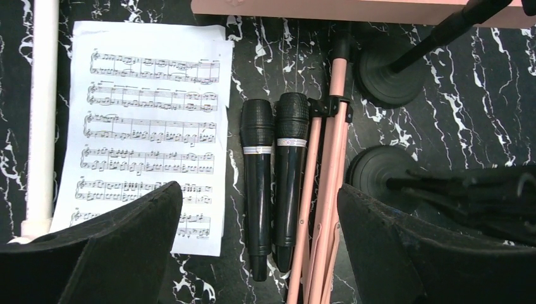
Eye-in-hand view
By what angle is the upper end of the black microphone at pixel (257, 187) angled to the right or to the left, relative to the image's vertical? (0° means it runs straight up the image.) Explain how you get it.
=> Ends: upper (255, 99); lower (260, 281)
Result: 1 degree left.
